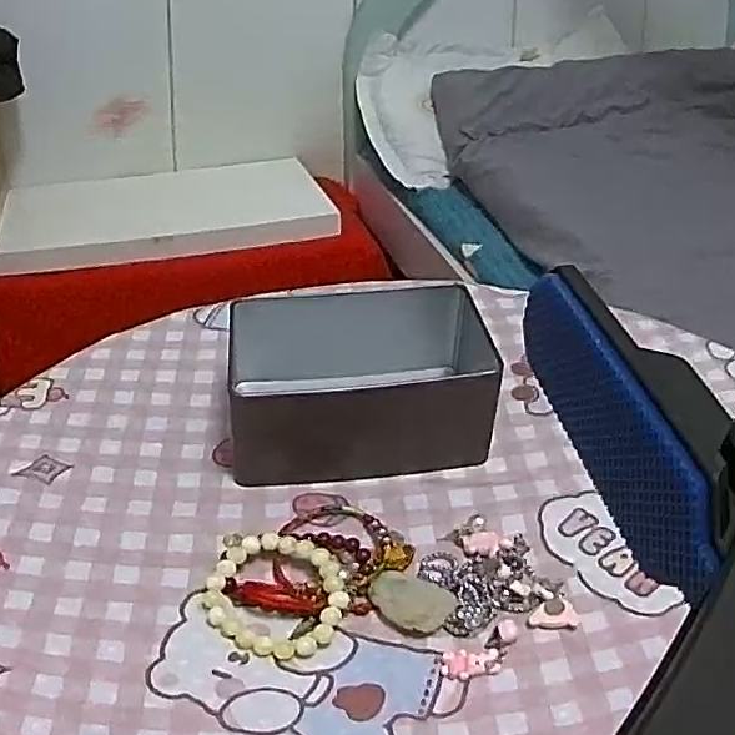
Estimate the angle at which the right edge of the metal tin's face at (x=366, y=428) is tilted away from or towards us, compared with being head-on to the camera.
11° away from us
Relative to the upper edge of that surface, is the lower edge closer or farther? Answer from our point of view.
farther
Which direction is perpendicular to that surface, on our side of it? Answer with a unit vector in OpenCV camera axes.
(0.15, 0.59, -0.79)
